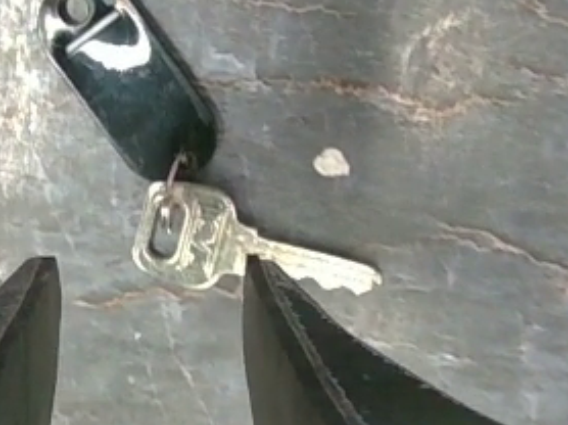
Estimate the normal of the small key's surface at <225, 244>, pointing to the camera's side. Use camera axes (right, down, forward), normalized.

[-0.04, 0.35, -0.93]

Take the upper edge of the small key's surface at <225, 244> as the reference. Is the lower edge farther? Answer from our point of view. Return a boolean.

true

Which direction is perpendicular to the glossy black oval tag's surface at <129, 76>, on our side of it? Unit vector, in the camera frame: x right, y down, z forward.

[-0.08, 0.32, -0.95]

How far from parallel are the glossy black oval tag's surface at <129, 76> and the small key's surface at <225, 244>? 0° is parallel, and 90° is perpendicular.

3 degrees

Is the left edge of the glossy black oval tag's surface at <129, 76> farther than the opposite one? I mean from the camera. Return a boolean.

true

